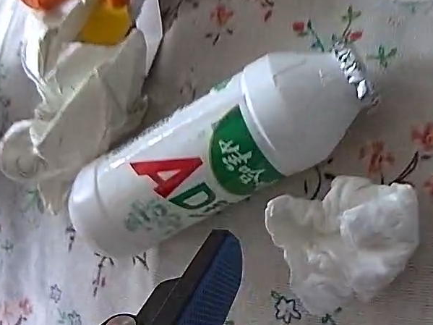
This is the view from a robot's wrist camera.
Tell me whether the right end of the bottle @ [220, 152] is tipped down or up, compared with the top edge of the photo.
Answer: up
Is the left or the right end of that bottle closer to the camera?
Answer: right
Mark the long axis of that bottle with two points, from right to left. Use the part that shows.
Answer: [365, 70] and [79, 236]
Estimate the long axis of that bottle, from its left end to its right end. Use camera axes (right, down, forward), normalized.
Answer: (0.81, -0.46, -0.35)
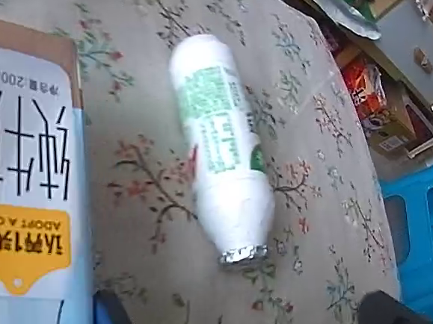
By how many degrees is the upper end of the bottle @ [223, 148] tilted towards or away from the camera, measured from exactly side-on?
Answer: 24° away
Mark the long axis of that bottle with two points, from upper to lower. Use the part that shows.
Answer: [194, 35] and [242, 263]
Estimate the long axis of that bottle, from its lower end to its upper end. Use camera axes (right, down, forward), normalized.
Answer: (-0.18, -0.92, 0.36)
